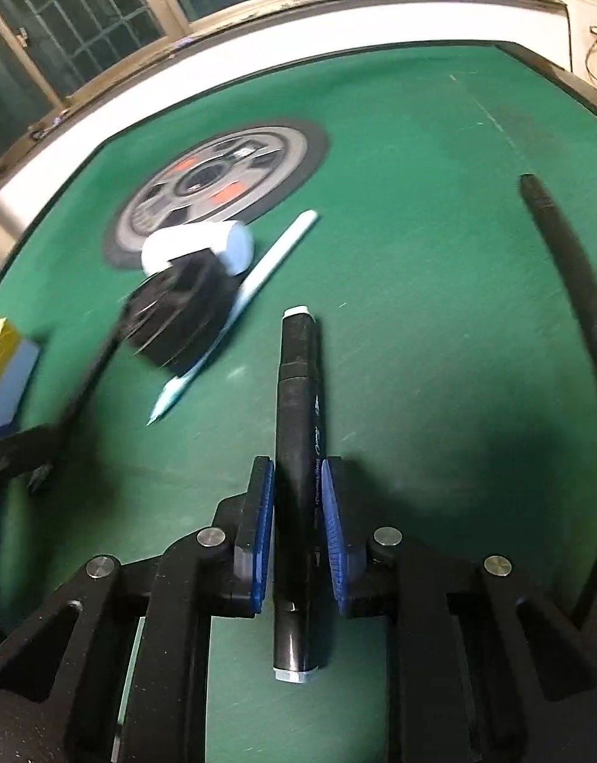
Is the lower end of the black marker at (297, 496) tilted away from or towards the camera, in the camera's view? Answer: towards the camera
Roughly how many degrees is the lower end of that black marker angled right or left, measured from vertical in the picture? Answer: 1° left
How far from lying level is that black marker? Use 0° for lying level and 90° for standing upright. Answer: 2°
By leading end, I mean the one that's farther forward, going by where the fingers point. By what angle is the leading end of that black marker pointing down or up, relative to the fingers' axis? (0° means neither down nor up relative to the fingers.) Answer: 45° up
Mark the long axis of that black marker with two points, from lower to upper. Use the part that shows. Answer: (291, 682) and (301, 306)
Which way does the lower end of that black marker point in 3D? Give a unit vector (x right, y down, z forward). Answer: x=-0.02, y=0.86, z=-0.50
